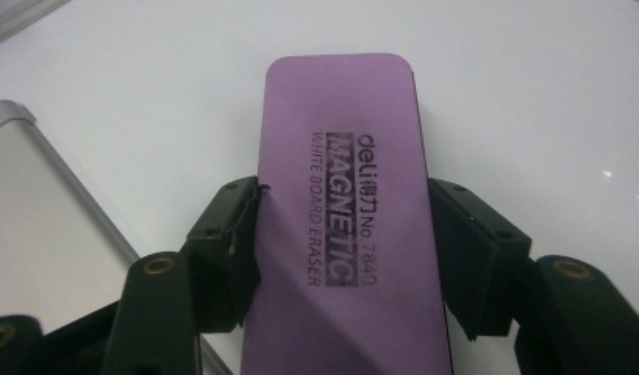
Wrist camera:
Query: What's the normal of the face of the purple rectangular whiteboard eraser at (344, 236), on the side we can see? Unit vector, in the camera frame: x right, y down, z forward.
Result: x=-0.02, y=-0.34, z=-0.94
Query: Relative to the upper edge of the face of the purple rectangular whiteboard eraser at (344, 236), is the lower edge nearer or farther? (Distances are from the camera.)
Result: Nearer
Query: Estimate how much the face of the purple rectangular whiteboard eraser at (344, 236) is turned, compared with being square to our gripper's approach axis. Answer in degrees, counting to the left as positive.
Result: 5
